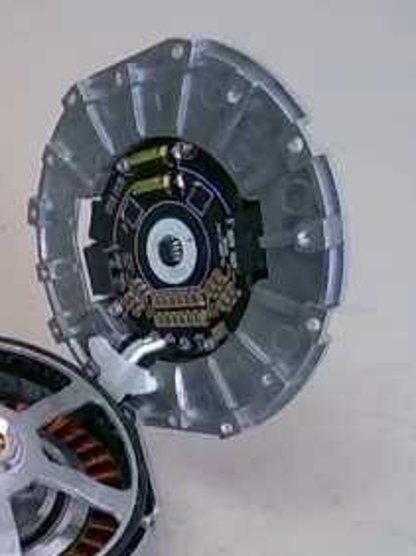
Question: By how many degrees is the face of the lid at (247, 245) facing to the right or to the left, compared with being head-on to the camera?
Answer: Left by 42°

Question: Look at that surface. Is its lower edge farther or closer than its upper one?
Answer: Farther

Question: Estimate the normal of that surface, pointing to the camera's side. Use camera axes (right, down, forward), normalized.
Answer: x=-0.67, y=0.27, z=-0.69

